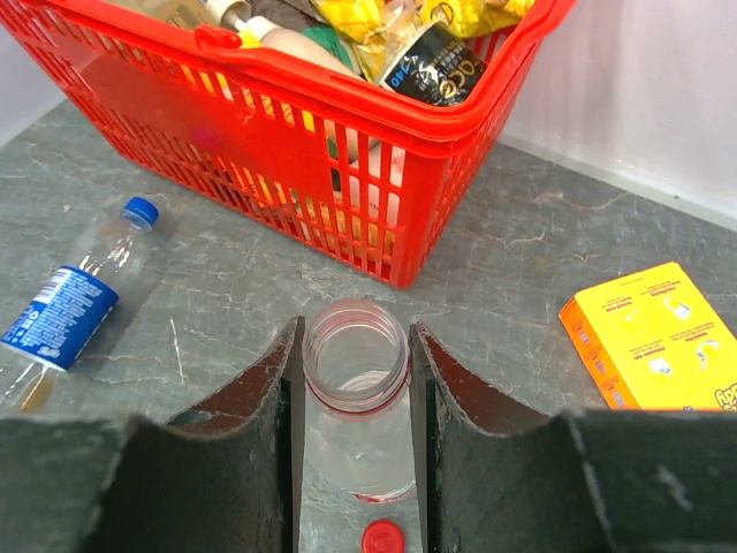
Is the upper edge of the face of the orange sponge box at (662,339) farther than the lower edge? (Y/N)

Y

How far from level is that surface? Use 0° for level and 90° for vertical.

2 degrees

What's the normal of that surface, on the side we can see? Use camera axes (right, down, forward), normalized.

x=-0.02, y=-0.48, z=-0.88

